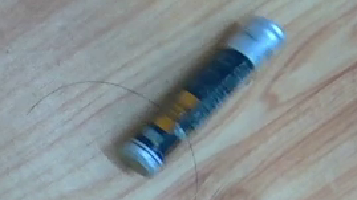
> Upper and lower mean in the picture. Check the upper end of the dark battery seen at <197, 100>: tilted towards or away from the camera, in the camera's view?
Away from the camera
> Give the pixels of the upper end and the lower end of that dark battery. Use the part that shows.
<273, 21> and <132, 168>
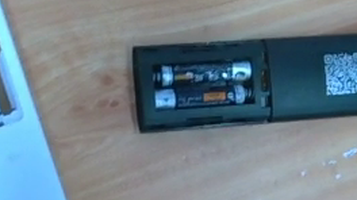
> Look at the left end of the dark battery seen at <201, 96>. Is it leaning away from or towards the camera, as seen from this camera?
Towards the camera
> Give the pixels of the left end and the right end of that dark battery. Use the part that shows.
<154, 100> and <249, 93>
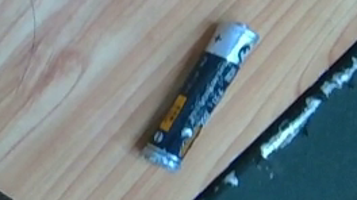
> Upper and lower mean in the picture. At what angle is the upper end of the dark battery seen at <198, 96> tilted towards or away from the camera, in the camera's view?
Away from the camera by 5 degrees
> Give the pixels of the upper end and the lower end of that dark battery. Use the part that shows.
<242, 23> and <156, 165>
